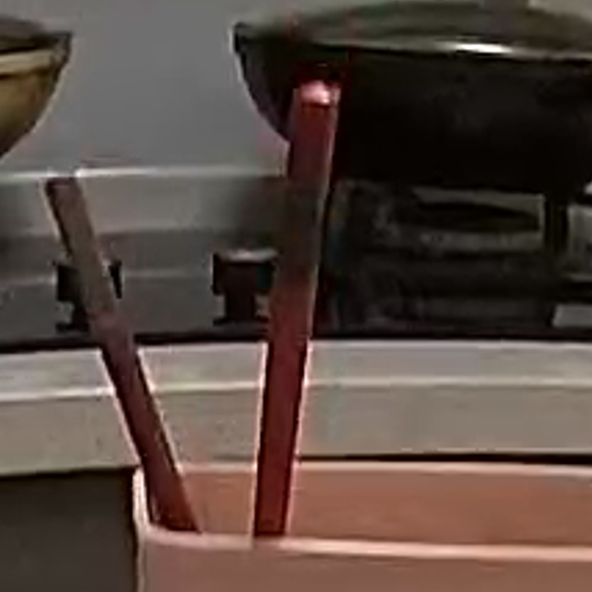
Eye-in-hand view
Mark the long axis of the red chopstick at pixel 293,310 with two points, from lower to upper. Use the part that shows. 268,541 and 322,81
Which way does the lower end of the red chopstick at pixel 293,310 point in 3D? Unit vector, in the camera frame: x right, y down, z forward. x=-0.08, y=0.86, z=0.50
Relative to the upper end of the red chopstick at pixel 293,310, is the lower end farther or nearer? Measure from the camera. Farther
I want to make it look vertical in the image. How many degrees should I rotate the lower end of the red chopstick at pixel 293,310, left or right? Turn it 7 degrees right
